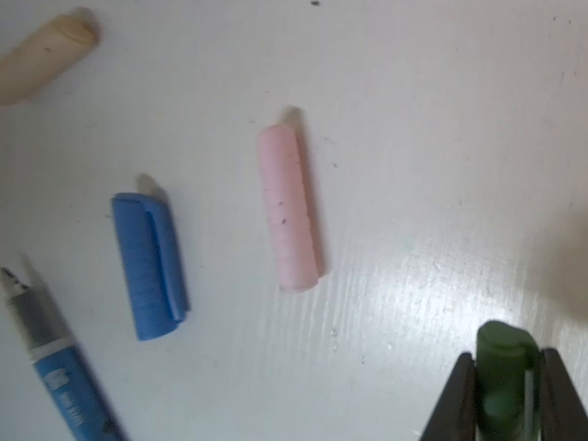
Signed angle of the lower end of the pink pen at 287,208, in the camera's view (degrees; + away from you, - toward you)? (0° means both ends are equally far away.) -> 7
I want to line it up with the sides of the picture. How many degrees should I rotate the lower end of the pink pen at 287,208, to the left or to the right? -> Turn it 9 deg to the left
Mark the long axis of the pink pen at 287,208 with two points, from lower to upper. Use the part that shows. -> 300,291 and 274,124
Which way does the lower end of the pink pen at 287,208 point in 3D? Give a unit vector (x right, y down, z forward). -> x=0.16, y=0.97, z=0.15
